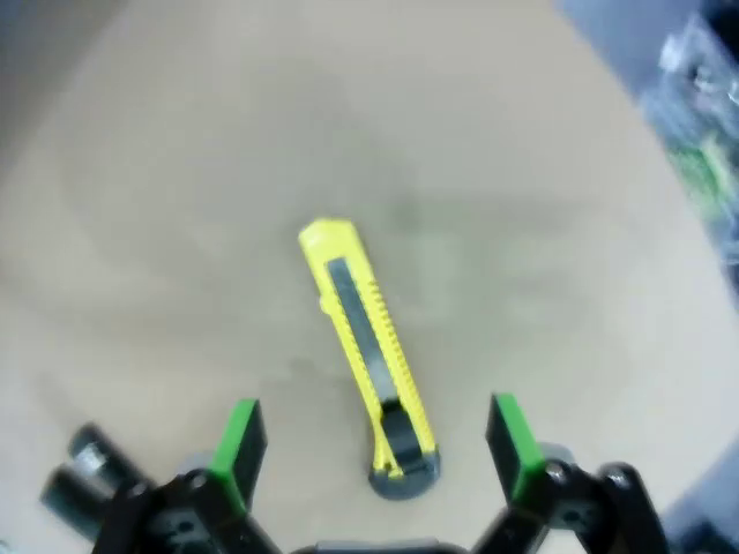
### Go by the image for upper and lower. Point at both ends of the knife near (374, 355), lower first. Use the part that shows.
(425, 492) and (324, 217)

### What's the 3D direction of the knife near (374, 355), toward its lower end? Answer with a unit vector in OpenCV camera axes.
[0.33, 0.93, 0.17]

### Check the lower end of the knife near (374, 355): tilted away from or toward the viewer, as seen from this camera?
away

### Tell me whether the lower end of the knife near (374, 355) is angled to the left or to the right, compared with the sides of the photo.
right

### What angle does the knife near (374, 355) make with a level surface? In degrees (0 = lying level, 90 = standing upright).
1 degree

